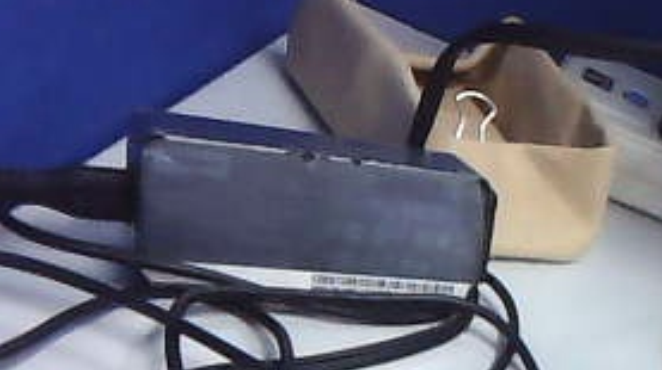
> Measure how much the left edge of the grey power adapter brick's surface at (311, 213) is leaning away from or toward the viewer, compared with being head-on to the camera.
toward by 10 degrees
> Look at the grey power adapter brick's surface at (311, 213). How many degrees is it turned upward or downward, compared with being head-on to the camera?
down by 20 degrees
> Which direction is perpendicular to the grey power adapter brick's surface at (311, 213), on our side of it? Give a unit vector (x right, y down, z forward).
x=0.17, y=0.31, z=-0.93
